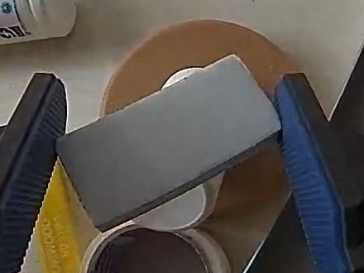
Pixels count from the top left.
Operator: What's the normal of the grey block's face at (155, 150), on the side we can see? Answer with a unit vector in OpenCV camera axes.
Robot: (-0.01, -0.43, -0.90)
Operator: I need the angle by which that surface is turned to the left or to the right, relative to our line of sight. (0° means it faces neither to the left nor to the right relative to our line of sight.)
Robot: 3 degrees to the left
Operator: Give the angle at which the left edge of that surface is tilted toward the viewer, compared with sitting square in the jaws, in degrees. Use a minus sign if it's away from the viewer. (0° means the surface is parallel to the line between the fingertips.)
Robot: -2
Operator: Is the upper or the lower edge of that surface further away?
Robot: the upper edge
